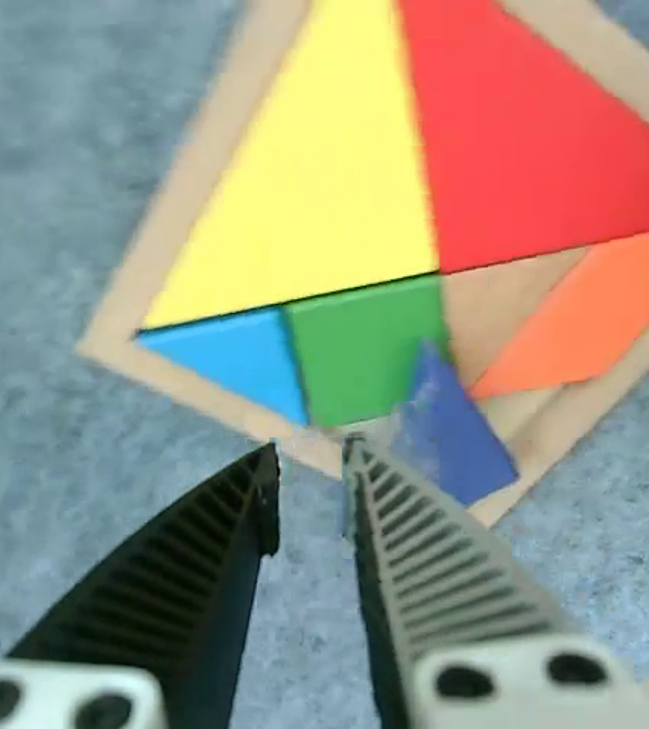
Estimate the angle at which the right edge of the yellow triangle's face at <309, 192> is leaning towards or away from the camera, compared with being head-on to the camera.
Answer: Away by 2°
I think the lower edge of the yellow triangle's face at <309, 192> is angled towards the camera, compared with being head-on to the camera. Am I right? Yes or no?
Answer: No
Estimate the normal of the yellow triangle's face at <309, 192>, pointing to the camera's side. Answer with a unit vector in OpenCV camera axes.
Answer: (0.05, 0.50, -0.87)
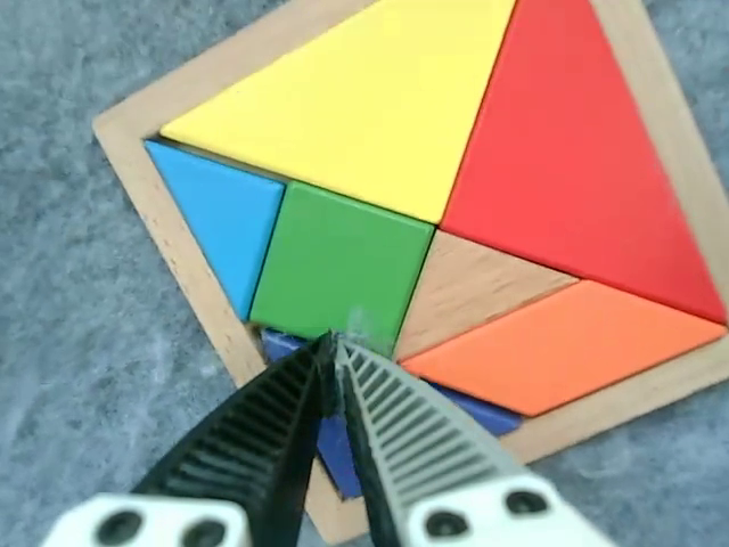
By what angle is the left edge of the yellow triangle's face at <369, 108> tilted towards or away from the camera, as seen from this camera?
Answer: Away by 4°
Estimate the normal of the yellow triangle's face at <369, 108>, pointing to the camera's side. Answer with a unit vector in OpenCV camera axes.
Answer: (-0.08, 0.11, -0.99)
